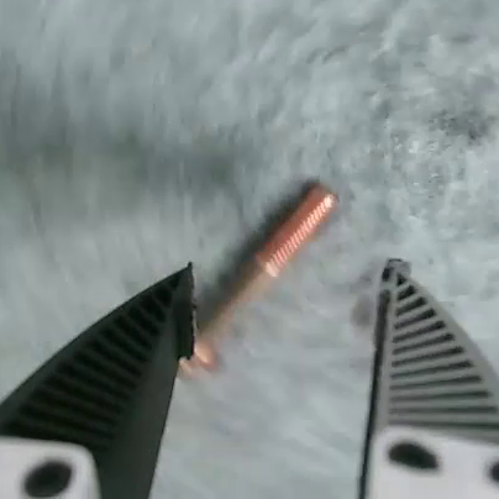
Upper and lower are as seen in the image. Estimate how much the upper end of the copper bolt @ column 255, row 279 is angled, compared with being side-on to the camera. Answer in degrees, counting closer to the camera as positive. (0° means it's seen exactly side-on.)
26
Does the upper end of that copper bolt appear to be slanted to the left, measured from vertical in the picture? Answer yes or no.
No.
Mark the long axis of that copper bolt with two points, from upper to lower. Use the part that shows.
column 328, row 189 and column 180, row 372
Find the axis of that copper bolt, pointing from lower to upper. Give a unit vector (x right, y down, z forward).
[0.57, -0.73, -0.38]
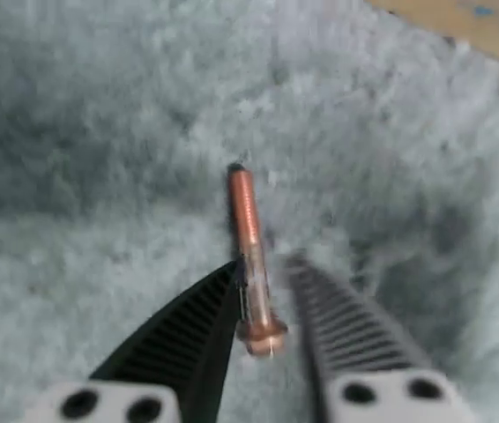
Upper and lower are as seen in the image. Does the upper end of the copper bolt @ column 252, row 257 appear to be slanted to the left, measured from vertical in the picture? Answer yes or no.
Yes.
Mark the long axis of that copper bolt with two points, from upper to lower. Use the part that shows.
column 238, row 163 and column 267, row 356
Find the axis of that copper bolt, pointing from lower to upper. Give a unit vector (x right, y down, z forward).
[-0.15, -0.99, 0.02]
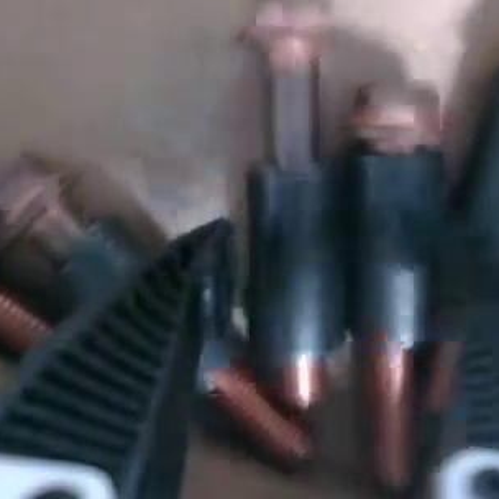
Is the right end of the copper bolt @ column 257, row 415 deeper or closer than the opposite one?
Deeper.
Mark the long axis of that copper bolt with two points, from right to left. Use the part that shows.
column 307, row 460 and column 209, row 372
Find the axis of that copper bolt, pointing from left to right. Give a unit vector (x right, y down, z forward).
[0.69, 0.66, 0.30]
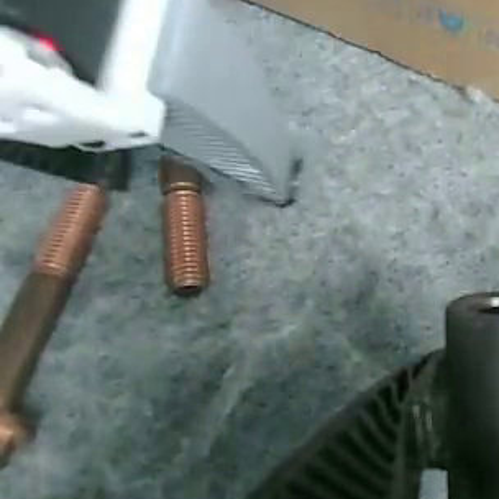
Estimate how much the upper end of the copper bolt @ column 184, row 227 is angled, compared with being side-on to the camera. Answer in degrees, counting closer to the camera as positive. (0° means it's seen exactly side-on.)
-29
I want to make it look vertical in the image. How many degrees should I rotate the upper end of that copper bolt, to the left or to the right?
Turn it 4° right.
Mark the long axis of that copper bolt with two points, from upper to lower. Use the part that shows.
column 180, row 158 and column 189, row 296
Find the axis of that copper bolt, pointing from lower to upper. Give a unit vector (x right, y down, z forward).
[-0.09, -0.89, 0.45]
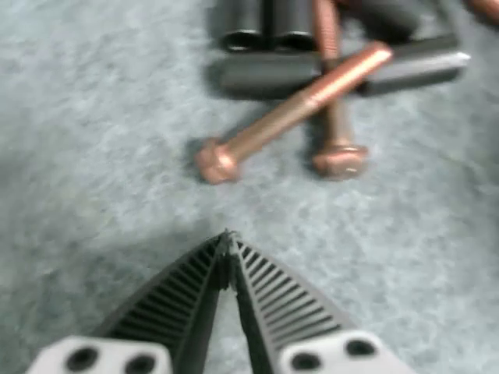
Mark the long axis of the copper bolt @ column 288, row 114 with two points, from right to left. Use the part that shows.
column 388, row 45 and column 201, row 173
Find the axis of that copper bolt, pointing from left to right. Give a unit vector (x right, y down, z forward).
[0.82, -0.54, -0.18]
